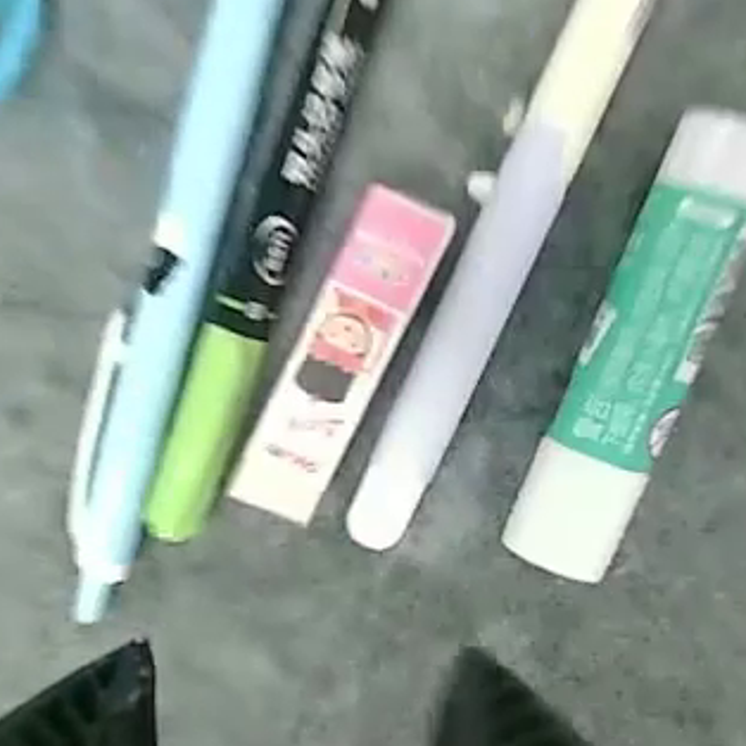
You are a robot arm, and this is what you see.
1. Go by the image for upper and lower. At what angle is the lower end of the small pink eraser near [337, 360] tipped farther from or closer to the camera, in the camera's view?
3° farther
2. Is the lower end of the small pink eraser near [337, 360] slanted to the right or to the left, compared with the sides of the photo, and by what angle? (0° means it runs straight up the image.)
25° left
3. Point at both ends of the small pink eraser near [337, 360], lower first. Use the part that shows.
[267, 514] and [412, 197]
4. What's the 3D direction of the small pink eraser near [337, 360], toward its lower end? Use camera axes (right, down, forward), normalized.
[-0.42, 0.91, 0.04]
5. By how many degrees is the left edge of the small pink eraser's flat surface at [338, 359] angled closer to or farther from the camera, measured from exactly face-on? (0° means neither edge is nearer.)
5° closer
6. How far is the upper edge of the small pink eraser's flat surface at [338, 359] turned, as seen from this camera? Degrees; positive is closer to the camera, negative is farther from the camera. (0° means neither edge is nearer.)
5
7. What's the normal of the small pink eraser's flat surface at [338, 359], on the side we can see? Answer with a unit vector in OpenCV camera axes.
[0.12, 0.10, -0.99]
